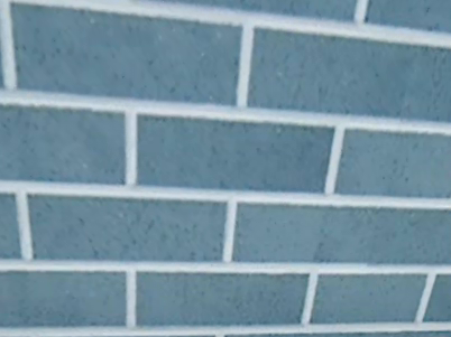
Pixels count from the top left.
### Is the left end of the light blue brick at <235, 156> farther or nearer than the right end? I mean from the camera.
nearer

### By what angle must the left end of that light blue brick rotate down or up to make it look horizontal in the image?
turn it down by 3 deg

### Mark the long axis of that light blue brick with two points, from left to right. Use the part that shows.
<137, 151> and <331, 161>

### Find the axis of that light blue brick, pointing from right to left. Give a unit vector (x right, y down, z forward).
x=-0.97, y=-0.02, z=-0.24

